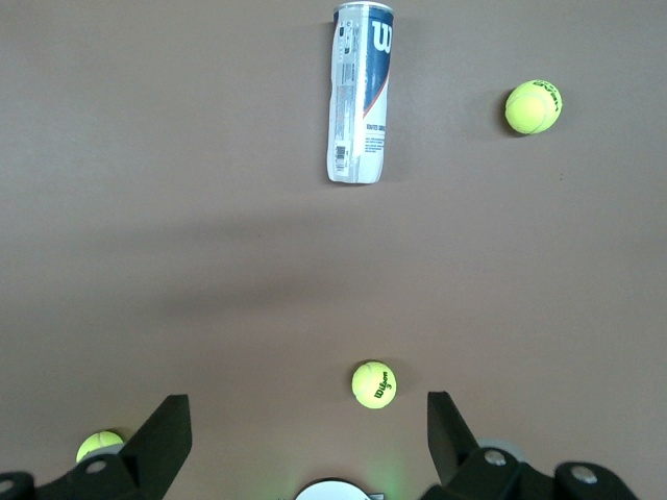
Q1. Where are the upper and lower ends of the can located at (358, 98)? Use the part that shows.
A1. (366, 1) and (352, 183)

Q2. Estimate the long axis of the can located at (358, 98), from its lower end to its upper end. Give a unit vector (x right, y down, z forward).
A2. [0.07, -0.97, -0.24]

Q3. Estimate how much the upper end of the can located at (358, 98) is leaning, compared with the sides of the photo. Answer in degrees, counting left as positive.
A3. -5

